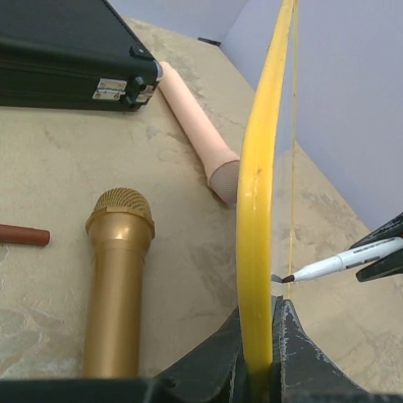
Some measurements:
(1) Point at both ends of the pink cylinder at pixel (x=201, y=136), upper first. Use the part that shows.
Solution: (x=159, y=62) and (x=239, y=201)
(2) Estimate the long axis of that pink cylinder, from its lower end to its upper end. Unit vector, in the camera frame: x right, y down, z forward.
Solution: x=-0.36, y=-0.72, z=0.59
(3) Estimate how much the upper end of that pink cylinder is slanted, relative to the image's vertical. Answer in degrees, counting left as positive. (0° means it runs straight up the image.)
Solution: 30
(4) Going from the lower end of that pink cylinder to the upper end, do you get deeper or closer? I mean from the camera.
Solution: deeper
